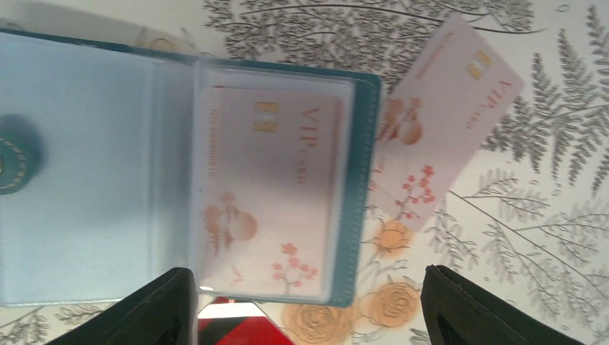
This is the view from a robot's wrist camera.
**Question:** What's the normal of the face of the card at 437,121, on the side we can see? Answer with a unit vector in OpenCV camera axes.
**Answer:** x=0.17, y=0.15, z=-0.97

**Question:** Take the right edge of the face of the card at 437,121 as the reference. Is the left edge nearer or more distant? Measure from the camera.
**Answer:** nearer

